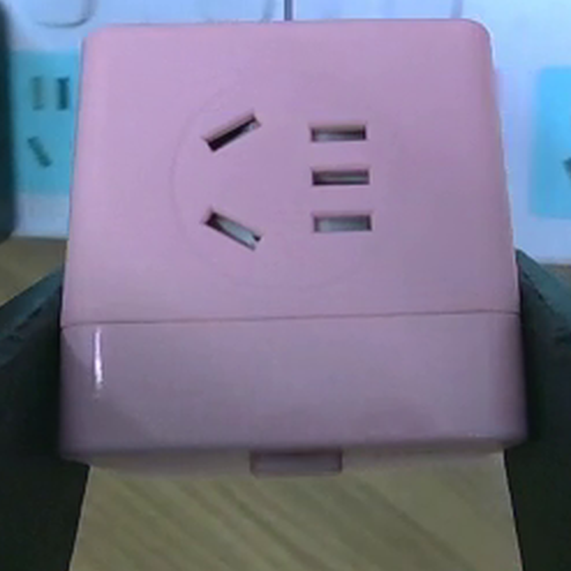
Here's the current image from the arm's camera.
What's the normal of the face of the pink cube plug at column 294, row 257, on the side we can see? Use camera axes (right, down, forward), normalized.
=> x=-0.05, y=-0.24, z=-0.97
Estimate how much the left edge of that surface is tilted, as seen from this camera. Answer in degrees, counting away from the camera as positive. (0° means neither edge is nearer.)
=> 2
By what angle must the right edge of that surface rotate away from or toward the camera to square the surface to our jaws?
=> turn it toward the camera by 1 deg
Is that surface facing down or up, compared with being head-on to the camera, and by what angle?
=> up by 16 deg
